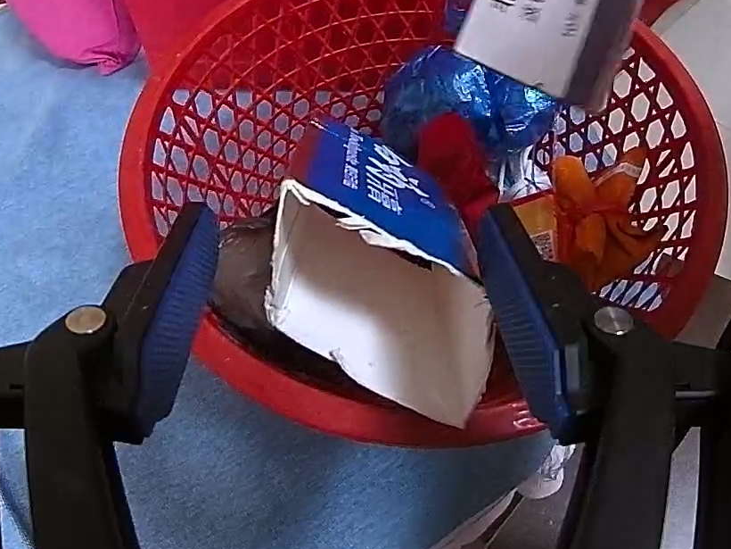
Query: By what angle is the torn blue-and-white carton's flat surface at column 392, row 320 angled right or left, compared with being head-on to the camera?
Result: 0 degrees.
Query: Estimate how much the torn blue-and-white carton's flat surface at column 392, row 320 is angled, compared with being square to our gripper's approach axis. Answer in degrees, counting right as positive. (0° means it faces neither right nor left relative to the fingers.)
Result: -7
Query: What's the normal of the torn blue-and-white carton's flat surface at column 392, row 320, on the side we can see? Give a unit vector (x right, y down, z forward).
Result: [-0.04, -0.01, -1.00]
